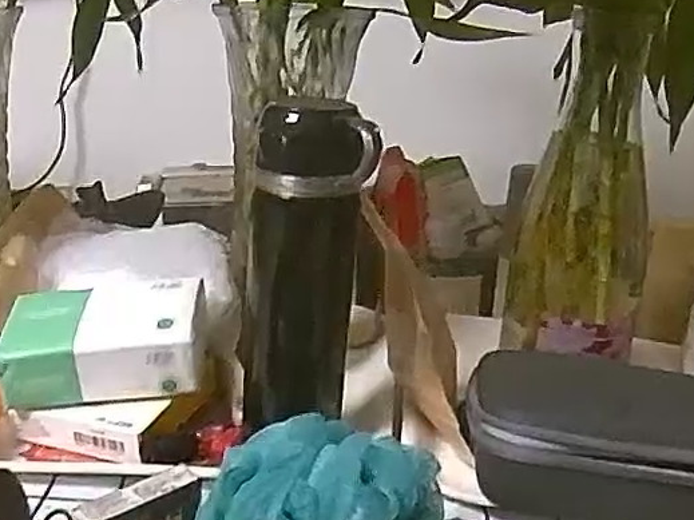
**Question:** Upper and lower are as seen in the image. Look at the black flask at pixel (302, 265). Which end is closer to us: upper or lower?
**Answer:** the upper end

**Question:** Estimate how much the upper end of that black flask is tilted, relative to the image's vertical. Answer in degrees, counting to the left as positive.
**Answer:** -5

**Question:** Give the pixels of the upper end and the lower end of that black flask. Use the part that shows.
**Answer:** (317, 99) and (288, 433)

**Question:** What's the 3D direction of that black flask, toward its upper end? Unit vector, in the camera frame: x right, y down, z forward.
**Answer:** [0.10, -0.93, -0.35]

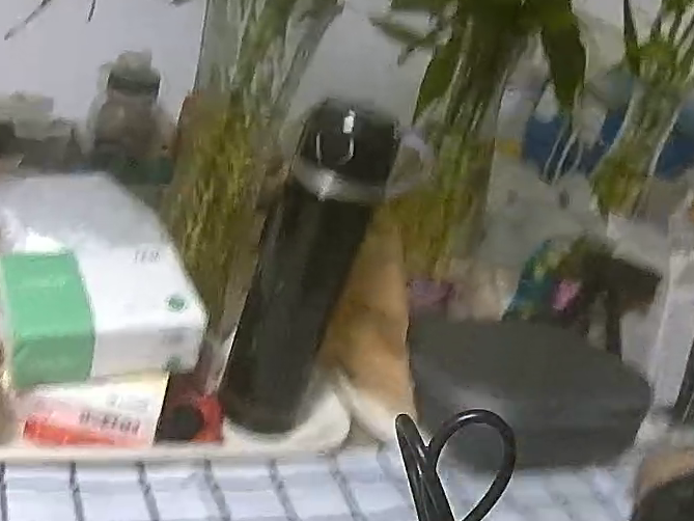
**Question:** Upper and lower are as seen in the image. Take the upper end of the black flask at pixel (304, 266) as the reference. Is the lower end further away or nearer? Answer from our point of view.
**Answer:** further away

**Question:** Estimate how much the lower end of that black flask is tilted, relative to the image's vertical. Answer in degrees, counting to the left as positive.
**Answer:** 21

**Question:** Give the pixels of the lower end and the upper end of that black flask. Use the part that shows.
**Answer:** (246, 428) and (367, 107)

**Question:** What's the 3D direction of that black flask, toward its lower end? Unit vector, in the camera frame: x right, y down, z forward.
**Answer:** [-0.35, 0.86, 0.36]

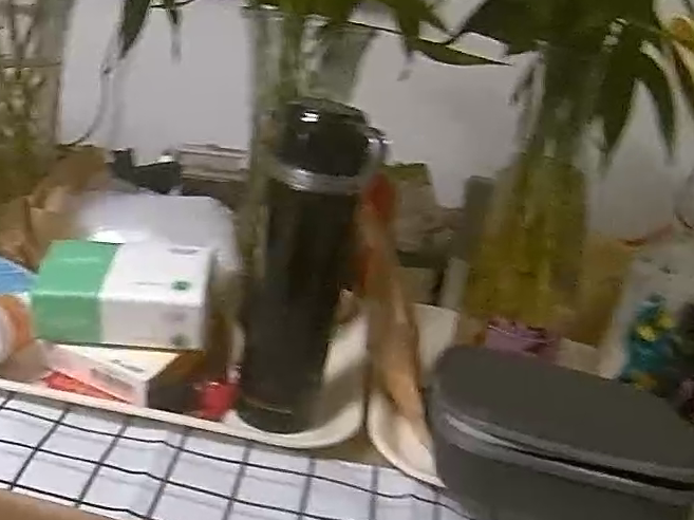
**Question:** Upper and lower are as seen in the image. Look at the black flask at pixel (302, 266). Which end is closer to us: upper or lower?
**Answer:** the upper end

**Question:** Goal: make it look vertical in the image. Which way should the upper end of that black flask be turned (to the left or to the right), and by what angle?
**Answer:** turn it to the left by 9 degrees

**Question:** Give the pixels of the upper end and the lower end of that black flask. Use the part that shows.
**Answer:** (326, 101) and (274, 432)

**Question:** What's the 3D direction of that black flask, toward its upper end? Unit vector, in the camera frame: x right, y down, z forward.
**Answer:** [0.18, -0.92, -0.35]

